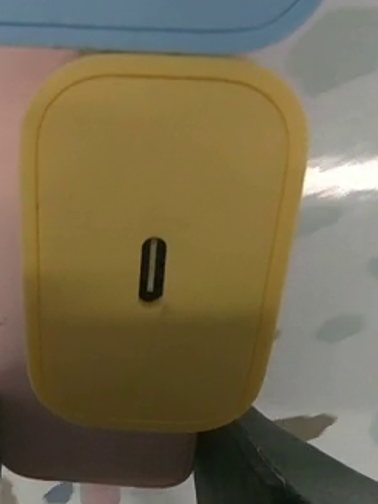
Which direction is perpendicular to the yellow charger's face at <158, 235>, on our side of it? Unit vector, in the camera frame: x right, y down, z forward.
x=0.06, y=0.34, z=-0.94
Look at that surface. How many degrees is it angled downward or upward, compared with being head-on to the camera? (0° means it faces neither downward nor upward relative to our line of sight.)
down by 18 degrees
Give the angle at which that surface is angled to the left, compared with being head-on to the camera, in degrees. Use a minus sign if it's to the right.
-1
